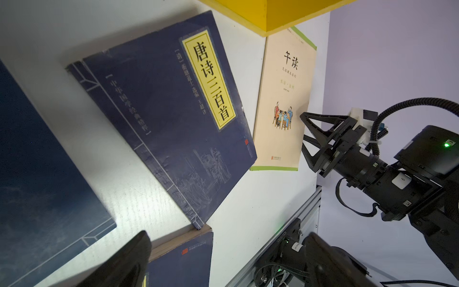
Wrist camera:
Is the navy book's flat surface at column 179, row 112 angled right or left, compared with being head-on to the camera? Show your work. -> Normal (right, down, forward): (0.69, 0.15, -0.71)
Result: right
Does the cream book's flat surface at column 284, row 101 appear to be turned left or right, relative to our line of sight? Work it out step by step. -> Normal (right, down, forward): (0.70, 0.11, -0.70)
Result: right
